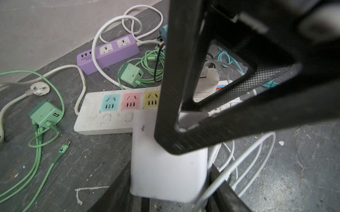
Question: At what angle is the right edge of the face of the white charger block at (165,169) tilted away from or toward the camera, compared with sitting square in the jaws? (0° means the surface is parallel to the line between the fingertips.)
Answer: 6° toward the camera

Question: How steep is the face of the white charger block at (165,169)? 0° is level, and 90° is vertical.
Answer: 27°

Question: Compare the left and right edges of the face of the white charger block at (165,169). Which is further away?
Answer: the left edge

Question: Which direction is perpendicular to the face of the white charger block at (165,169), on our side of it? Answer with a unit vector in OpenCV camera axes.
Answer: x=-0.10, y=-0.02, z=-0.99

